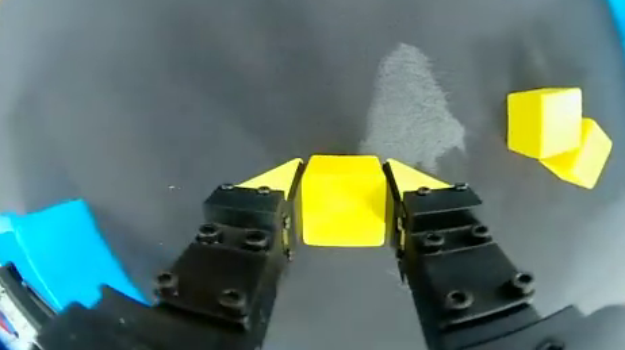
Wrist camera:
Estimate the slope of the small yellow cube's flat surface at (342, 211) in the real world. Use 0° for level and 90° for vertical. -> 4°
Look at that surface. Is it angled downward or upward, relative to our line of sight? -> down
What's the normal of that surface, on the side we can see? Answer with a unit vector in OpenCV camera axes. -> (-0.13, 0.28, -0.95)
